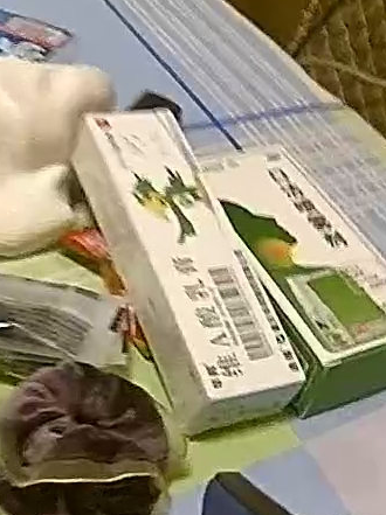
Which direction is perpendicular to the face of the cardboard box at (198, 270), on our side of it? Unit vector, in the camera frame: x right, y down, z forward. x=0.36, y=-0.60, z=-0.71
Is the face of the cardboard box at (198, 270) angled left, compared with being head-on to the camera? no
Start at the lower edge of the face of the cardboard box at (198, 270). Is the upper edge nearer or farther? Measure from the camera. farther
